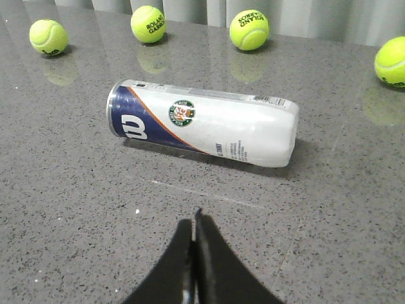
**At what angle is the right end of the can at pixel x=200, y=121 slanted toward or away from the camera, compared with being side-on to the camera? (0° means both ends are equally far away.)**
Toward by 20°

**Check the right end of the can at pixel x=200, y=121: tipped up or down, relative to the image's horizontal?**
Down

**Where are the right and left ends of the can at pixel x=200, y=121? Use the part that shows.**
x=296, y=138 and x=106, y=104

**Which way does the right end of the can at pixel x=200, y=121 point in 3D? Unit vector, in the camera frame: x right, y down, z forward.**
x=0.94, y=0.20, z=-0.29

